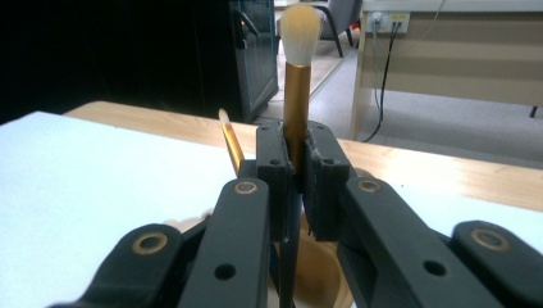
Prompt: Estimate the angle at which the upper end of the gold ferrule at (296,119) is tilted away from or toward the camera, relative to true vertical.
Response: away by 14°

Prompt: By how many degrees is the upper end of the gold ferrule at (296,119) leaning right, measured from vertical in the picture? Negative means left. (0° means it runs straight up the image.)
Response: 1

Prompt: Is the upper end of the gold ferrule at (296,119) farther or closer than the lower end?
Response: closer

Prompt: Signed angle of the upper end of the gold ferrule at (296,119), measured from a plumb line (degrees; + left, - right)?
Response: 1

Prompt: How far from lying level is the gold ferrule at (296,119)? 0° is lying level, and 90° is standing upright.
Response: 76°

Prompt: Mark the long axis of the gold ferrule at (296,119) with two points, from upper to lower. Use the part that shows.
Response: (297,63) and (295,173)

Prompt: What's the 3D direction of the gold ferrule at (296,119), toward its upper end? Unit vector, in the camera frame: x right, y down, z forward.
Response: (-0.01, -0.95, -0.32)

